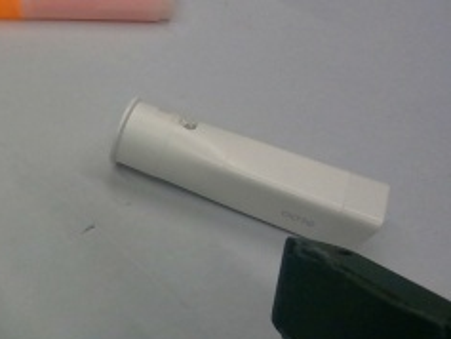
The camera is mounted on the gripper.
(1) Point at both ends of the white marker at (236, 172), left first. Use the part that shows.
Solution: (120, 124) and (378, 229)
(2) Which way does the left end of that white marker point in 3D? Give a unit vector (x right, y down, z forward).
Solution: (-0.91, -0.42, -0.06)
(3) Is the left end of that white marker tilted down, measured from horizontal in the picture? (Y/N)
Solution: N
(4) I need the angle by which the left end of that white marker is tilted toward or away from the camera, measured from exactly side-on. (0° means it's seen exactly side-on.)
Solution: 5 degrees toward the camera
